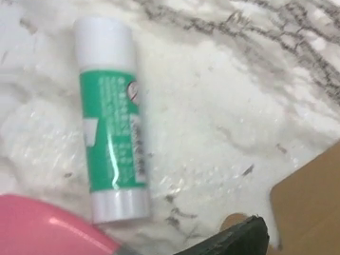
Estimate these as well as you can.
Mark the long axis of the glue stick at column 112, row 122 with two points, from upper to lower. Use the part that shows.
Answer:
column 106, row 17 and column 119, row 221
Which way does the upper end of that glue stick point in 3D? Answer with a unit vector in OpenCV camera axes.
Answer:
(-0.04, -0.97, 0.23)
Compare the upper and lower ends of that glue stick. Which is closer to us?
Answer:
the lower end
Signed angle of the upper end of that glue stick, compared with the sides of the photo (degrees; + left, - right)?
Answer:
4
